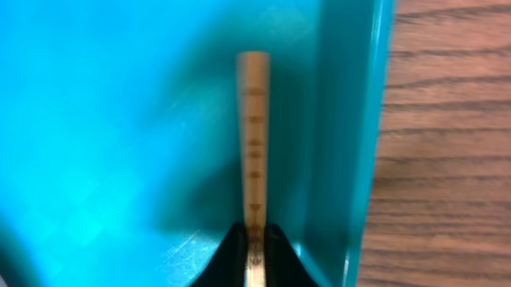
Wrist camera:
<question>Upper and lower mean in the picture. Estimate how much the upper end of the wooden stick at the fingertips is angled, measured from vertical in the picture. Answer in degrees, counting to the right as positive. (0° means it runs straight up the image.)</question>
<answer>-1</answer>
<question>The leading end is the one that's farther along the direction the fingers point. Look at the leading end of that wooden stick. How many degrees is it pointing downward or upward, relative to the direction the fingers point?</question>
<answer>69 deg up</answer>
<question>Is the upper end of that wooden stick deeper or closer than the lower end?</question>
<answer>Closer</answer>
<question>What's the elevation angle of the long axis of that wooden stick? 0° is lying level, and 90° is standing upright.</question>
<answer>7 deg</answer>
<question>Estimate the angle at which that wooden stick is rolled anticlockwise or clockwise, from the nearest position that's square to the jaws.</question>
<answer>2 deg anticlockwise</answer>
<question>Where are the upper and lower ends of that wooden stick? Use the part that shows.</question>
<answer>251,52 and 257,286</answer>
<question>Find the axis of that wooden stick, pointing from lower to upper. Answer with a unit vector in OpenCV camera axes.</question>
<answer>x=-0.02, y=-1.00, z=-0.09</answer>
